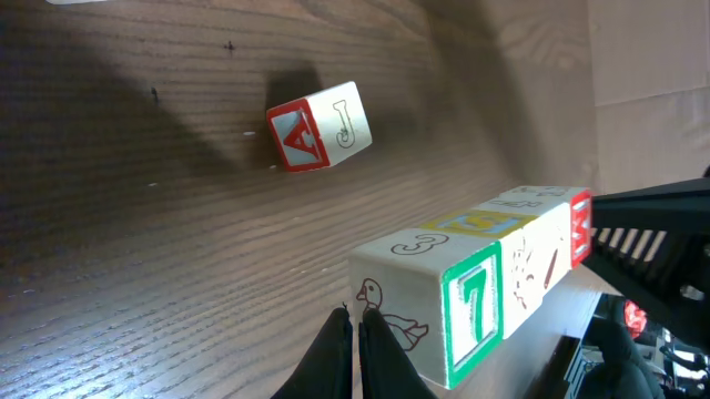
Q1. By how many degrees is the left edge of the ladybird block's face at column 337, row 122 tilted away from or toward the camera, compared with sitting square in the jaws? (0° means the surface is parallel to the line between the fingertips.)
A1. Toward by 46°.

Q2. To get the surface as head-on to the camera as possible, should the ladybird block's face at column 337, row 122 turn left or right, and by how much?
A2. Turn it left by 44°.

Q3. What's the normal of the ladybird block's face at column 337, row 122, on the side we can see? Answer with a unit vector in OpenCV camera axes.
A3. (0.71, -0.02, -0.70)

